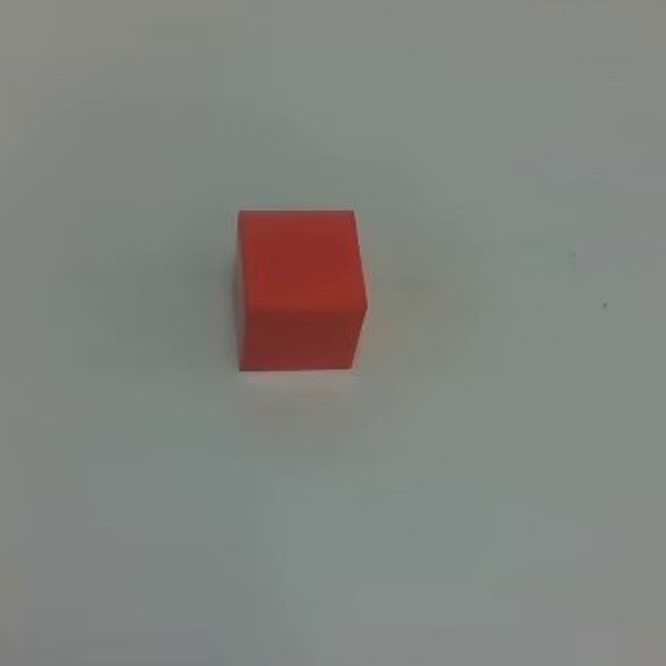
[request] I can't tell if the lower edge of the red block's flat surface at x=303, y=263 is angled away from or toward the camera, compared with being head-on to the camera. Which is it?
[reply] toward
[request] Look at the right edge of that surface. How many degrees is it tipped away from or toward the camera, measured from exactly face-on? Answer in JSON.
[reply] {"direction": "away", "degrees": 6}
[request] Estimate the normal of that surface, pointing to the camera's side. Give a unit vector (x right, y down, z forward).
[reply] (0.10, -0.56, -0.82)
